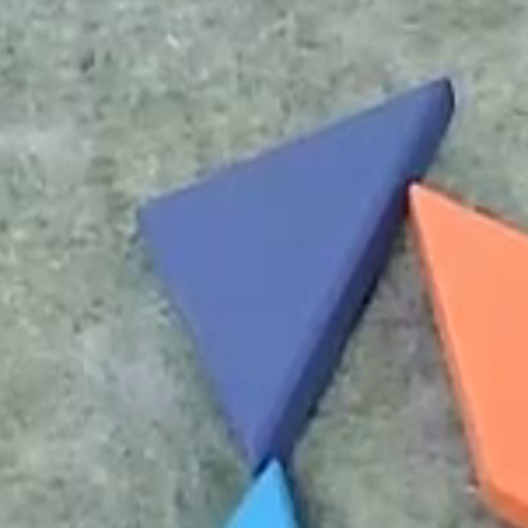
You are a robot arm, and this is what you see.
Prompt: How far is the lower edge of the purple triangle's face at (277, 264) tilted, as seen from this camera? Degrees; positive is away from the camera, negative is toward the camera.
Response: -36

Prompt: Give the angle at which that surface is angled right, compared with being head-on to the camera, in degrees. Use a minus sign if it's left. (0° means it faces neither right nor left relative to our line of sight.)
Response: -10

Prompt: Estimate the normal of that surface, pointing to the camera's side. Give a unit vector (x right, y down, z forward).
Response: (-0.15, -0.58, -0.80)

